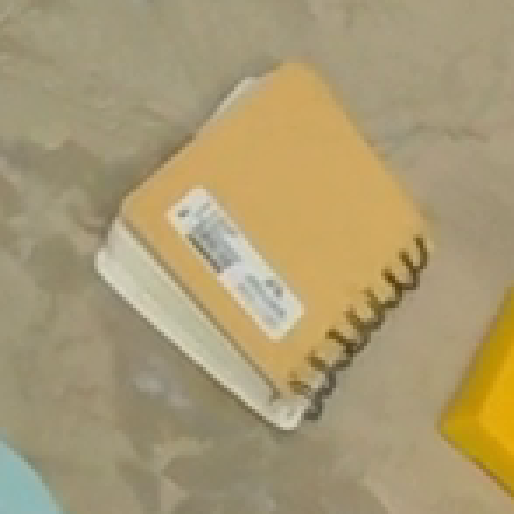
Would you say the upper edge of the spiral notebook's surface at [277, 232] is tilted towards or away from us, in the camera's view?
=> away from us
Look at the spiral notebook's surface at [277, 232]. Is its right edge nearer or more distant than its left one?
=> more distant
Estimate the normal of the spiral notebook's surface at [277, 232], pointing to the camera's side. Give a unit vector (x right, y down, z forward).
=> [0.55, -0.39, -0.74]
